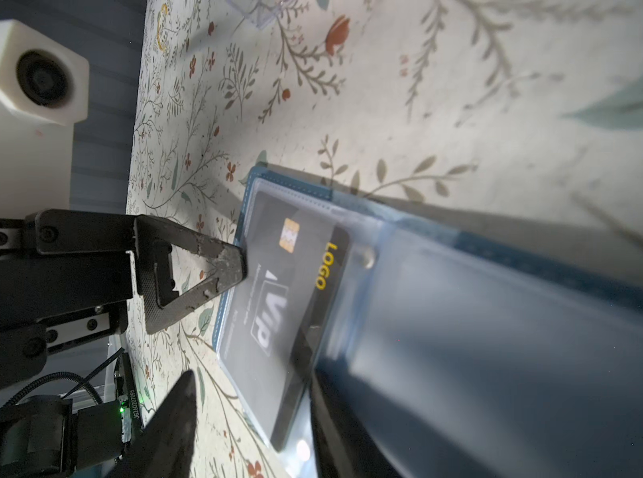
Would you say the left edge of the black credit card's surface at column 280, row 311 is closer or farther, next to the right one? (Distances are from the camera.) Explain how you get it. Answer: Normal (right, down, forward): [-0.67, -0.05, -0.74]
Result: farther
